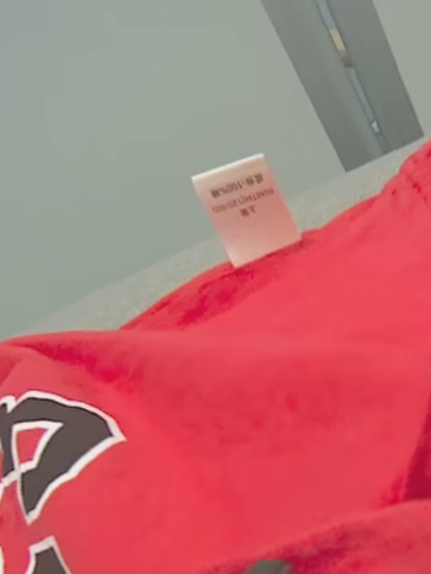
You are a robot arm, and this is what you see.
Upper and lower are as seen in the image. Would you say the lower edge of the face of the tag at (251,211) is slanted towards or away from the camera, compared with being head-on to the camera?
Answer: away
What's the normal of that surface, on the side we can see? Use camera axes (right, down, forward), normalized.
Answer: x=0.01, y=0.52, z=-0.85
